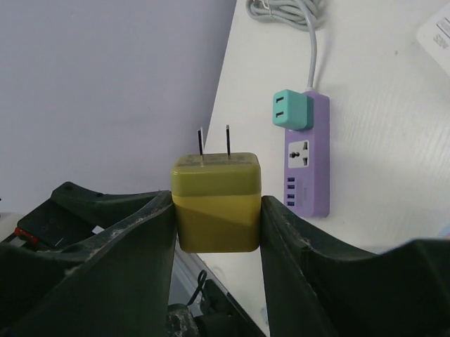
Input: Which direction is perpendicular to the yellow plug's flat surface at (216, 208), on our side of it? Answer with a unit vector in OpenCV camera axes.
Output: [-0.04, 0.33, -0.94]
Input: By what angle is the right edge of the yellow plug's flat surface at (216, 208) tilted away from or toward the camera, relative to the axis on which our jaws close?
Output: 3° toward
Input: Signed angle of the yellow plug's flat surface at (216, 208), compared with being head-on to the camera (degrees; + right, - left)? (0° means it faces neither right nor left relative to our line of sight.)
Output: -4
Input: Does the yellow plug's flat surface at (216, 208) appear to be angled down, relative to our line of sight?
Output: yep
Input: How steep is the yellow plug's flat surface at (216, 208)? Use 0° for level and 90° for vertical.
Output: 58°
